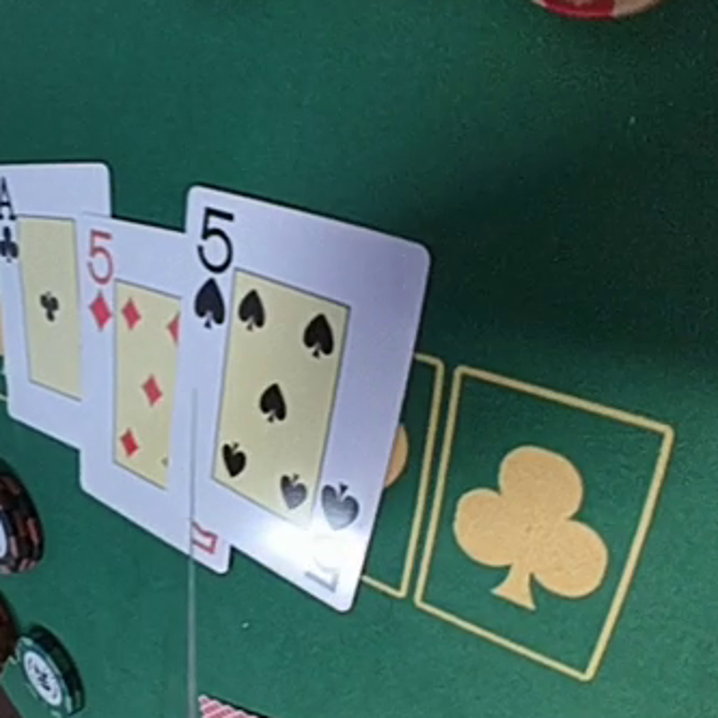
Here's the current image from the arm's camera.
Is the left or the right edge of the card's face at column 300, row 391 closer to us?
Right.
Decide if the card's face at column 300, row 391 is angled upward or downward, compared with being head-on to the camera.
Down.
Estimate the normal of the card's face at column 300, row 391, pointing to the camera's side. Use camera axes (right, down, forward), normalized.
(-0.53, 0.22, -0.82)
